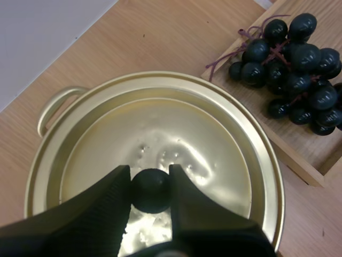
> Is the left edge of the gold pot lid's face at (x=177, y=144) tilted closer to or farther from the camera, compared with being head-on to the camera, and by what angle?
3 deg farther
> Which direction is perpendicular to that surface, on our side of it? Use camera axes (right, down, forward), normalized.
x=-0.08, y=-0.09, z=-0.99
